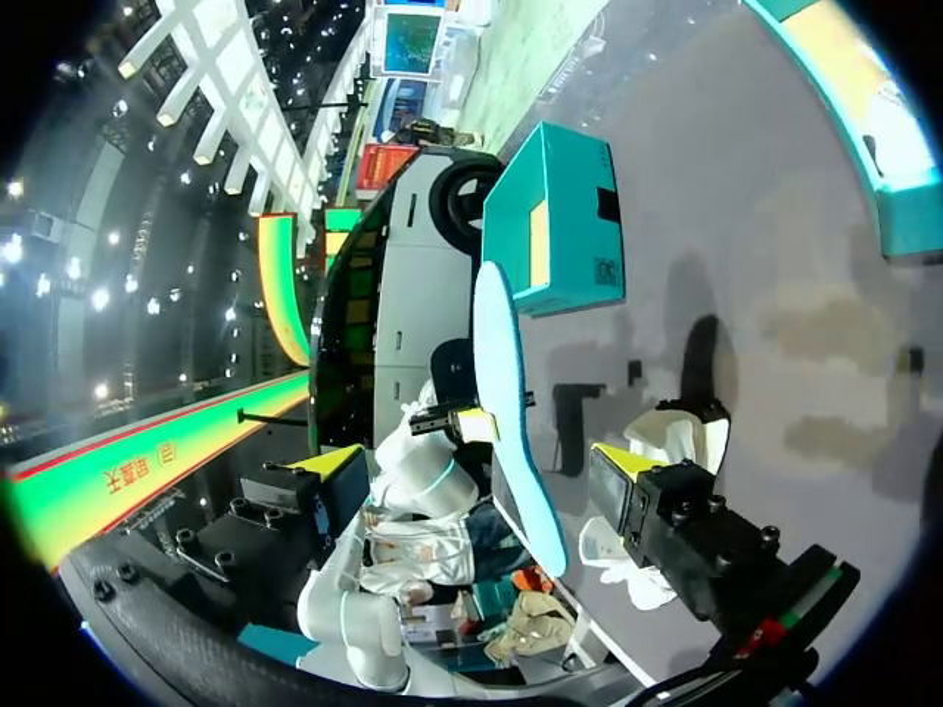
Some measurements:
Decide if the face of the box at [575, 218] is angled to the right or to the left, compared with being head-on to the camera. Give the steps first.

Normal (right, down, forward): [0.24, 0.03, -0.97]
Result: right

